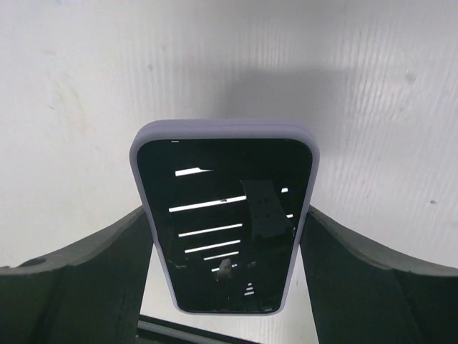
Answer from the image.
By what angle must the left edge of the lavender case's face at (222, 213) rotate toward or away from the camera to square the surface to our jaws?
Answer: 0°
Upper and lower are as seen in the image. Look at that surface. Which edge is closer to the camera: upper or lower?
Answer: upper
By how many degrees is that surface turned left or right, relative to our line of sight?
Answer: 2° left
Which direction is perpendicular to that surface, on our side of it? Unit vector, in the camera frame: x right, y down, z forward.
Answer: (-0.01, 0.58, -0.81)
